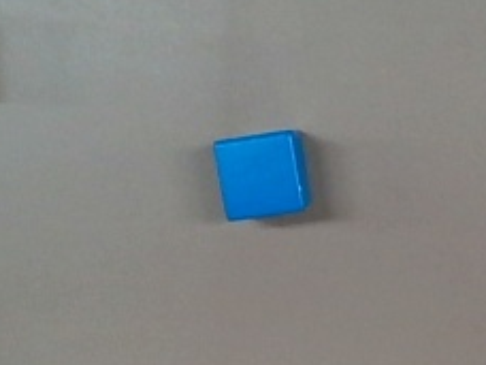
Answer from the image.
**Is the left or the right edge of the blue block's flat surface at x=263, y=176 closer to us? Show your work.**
Normal (right, down, forward): (-0.27, 0.08, -0.96)
Result: right

